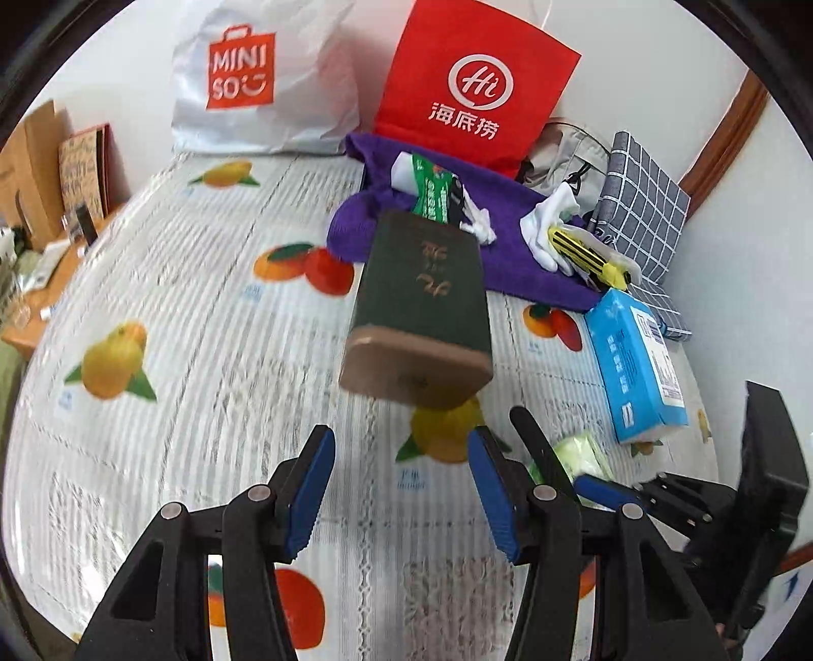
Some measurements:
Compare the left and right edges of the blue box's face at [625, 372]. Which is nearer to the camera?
right
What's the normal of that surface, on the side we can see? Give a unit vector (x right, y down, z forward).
x=-0.97, y=-0.14, z=-0.19
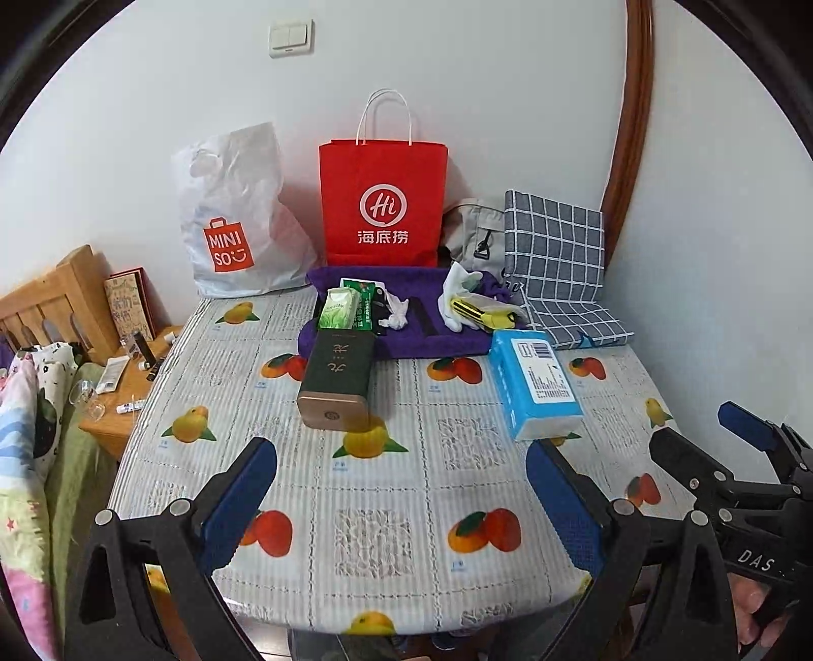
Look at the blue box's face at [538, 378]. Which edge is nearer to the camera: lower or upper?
lower
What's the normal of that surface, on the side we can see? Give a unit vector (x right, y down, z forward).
x=0.07, y=-0.75, z=-0.66
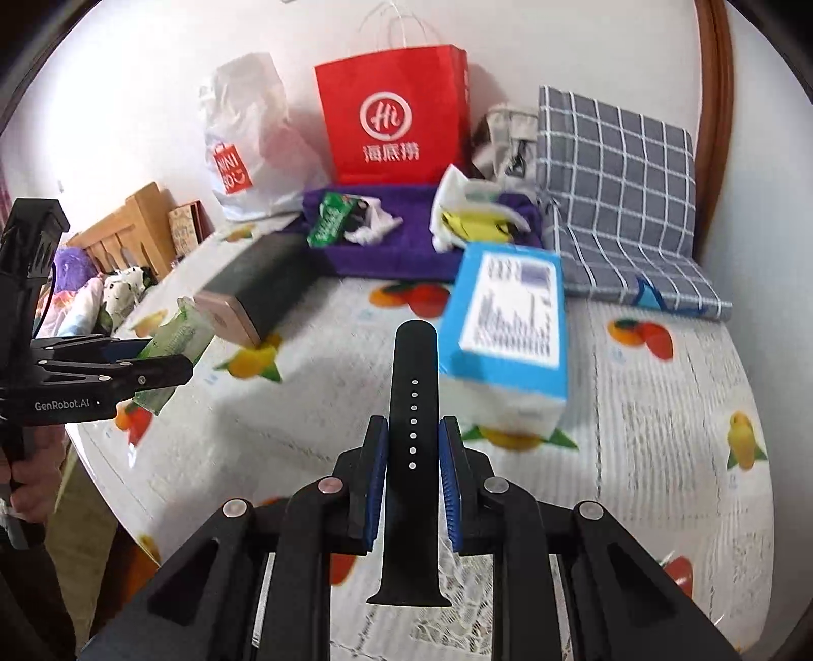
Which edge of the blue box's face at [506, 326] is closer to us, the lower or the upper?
lower
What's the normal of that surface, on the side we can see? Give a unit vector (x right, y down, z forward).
x=-0.11, y=-0.68, z=-0.72
